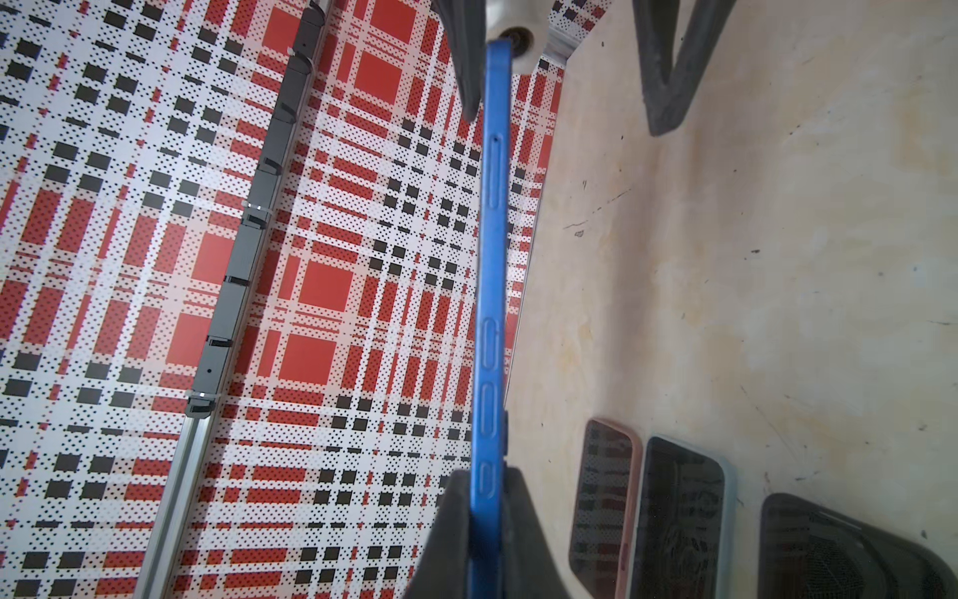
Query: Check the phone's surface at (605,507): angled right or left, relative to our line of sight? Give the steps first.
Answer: Normal (right, down, forward): x=-0.92, y=-0.21, z=-0.32
Result: left
